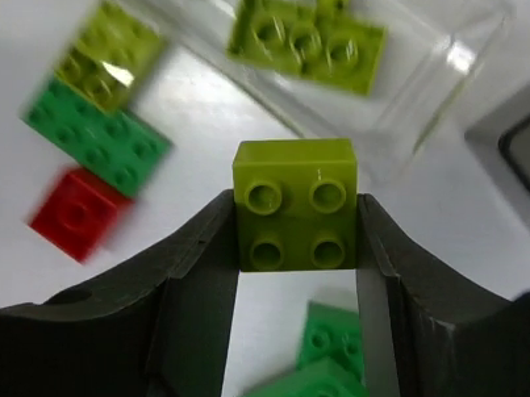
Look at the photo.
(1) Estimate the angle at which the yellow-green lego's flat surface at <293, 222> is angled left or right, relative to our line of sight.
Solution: 0°.
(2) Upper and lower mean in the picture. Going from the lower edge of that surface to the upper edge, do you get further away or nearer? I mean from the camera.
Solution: Nearer.
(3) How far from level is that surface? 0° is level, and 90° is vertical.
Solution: 12°.
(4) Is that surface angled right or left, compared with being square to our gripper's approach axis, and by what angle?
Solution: 3° right.
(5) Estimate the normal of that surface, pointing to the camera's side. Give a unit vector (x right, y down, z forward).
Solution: x=-0.06, y=0.38, z=-0.92
